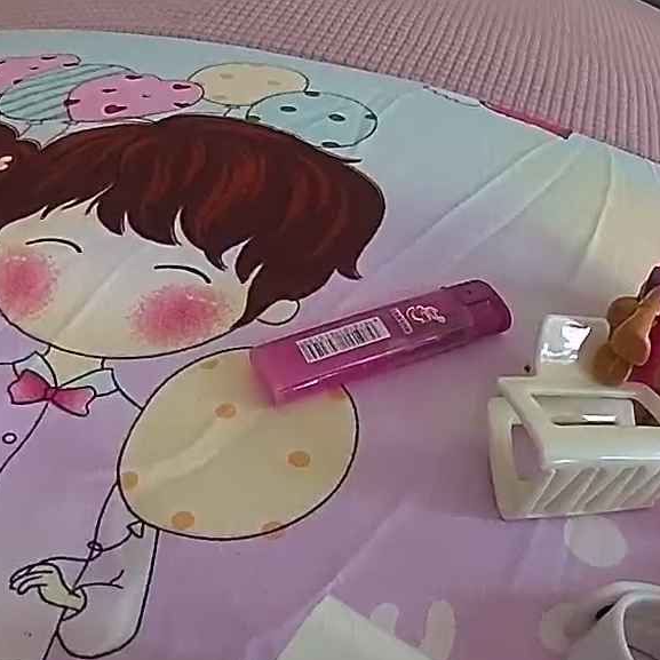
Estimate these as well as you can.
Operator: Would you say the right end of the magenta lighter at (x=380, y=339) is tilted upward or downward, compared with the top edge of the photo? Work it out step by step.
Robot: Ends: right (x=506, y=299); left (x=255, y=383)
Result: up
